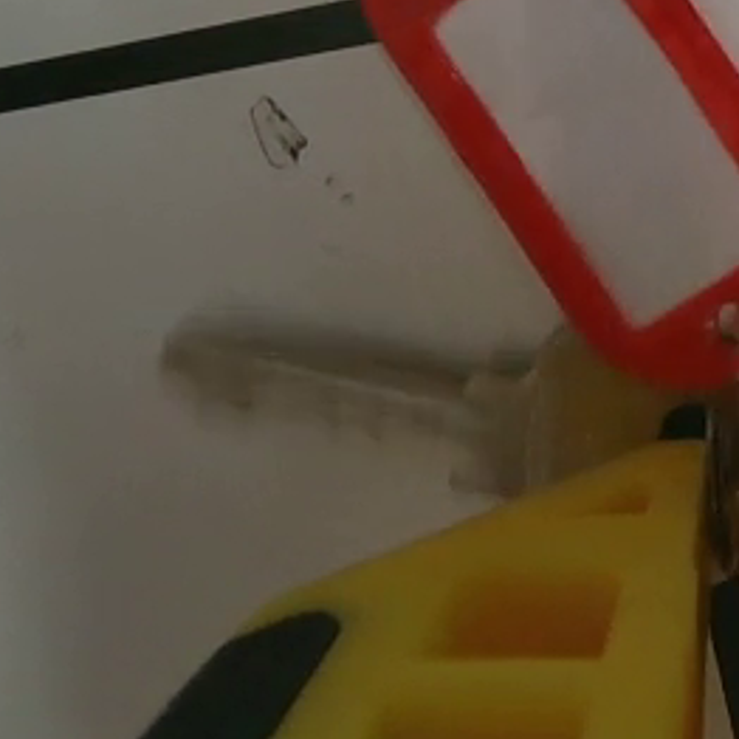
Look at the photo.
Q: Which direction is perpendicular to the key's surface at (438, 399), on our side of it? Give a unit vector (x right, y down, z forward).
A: [-0.42, 0.42, -0.81]
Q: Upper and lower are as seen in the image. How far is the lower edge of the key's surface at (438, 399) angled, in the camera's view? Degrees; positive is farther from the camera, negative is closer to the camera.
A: 29
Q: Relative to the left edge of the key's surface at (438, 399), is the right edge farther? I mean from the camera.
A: Nope
